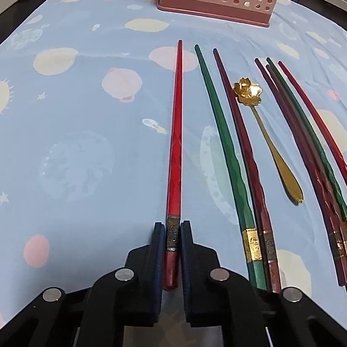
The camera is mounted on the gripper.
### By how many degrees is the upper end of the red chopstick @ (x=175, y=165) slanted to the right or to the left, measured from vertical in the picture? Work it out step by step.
Ends: upper (x=180, y=40); lower (x=169, y=290)
Result: 2 degrees right

